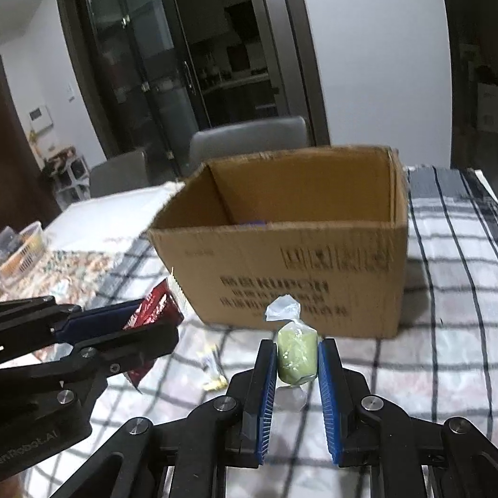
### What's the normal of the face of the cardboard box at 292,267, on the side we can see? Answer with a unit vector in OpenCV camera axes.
(-0.32, 0.68, -0.66)

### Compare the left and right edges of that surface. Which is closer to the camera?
Right

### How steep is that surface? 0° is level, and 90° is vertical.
88 degrees

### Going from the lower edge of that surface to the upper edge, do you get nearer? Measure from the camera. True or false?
True

